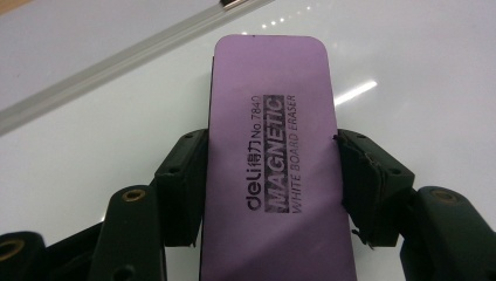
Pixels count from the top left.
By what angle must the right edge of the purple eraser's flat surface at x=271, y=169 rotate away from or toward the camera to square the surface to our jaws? Turn it 2 deg toward the camera
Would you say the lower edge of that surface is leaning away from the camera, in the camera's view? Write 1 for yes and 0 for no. 0
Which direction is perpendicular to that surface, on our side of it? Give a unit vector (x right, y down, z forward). x=0.03, y=-0.37, z=-0.93
